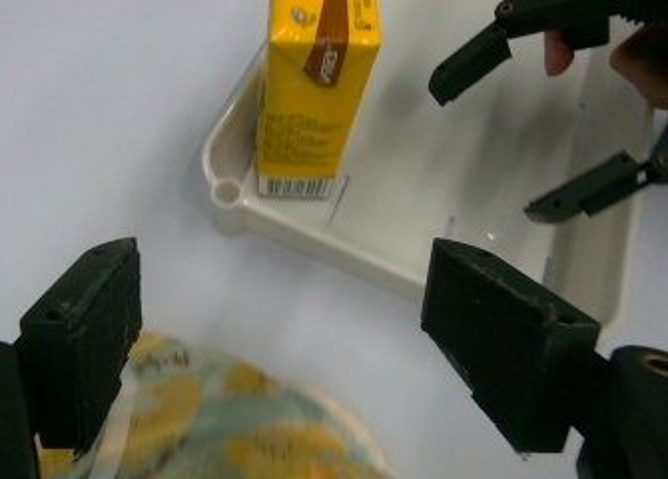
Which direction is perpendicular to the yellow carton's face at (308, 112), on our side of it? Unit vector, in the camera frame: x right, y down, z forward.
[0.06, 0.89, -0.46]
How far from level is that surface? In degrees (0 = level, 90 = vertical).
86 degrees
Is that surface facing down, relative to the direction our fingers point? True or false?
true
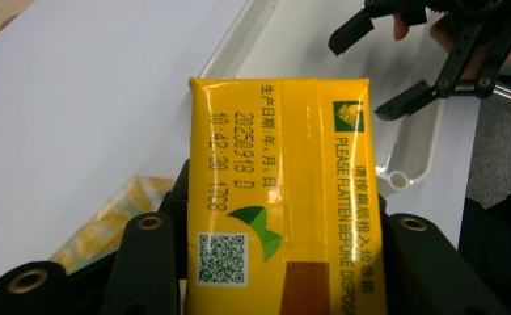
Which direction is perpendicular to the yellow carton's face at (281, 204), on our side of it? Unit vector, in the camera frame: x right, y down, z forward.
[0.06, -0.15, -0.99]
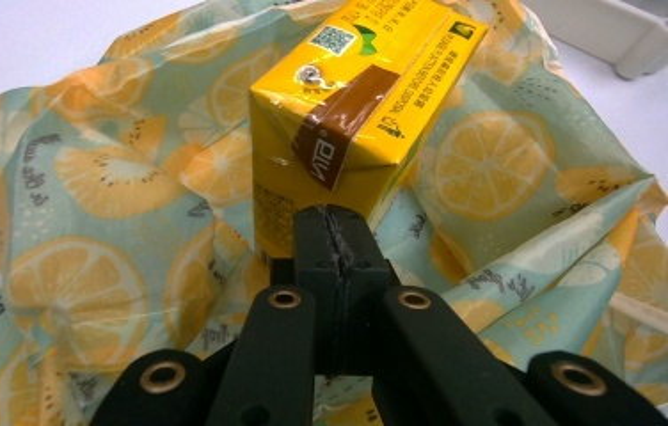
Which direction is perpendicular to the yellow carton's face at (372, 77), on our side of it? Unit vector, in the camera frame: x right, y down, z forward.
[0.17, -0.45, -0.88]
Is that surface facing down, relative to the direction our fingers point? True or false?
false
